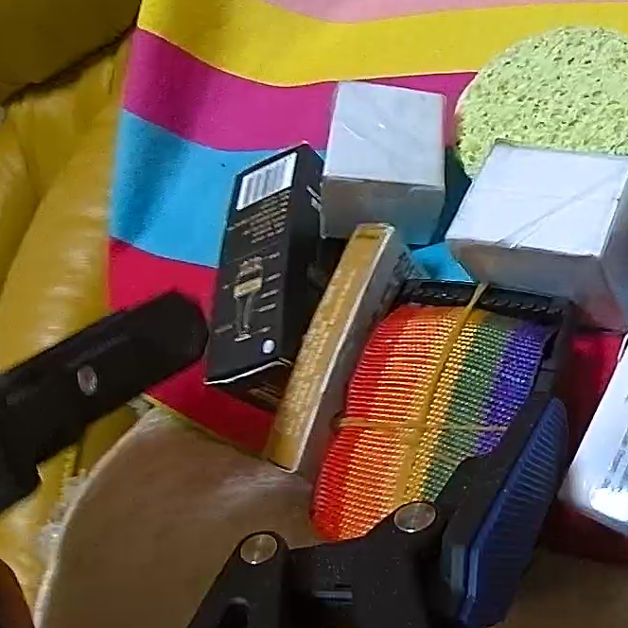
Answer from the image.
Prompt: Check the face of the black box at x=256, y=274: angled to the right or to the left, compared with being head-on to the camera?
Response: Left

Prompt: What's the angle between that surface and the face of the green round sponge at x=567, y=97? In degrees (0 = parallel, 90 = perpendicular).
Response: 1°

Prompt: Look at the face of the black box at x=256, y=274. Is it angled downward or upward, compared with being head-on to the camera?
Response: Up

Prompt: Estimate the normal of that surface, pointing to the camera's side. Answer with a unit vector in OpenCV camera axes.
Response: (-0.62, -0.38, -0.68)

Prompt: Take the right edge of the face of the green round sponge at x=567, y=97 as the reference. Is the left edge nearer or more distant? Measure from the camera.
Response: More distant

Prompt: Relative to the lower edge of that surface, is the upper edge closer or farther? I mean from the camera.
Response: Farther

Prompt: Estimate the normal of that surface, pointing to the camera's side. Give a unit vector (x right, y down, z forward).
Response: (-0.62, -0.36, -0.69)

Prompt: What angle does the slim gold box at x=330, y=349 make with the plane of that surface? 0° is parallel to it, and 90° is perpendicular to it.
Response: 8°

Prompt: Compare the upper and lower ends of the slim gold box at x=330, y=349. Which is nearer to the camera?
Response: The lower end

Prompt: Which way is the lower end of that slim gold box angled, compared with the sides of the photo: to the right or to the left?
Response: Left

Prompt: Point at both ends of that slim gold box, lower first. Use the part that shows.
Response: x=285, y=477 and x=387, y=226

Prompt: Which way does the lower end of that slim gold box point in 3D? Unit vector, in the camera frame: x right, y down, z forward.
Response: (-0.44, 0.86, -0.26)

